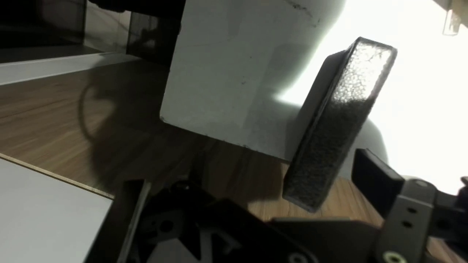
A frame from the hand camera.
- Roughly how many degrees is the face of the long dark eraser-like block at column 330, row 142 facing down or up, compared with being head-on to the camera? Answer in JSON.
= {"direction": "down", "degrees": 3}
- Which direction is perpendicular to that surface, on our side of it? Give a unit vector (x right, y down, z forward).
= [-0.23, 0.01, -0.97]
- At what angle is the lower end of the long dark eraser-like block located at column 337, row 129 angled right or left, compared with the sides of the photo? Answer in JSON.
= {"direction": "left", "degrees": 28}
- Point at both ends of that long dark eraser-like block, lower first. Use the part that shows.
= column 297, row 205 and column 381, row 43
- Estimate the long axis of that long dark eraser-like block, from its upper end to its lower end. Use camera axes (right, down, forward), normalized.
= [-0.43, 0.90, 0.10]
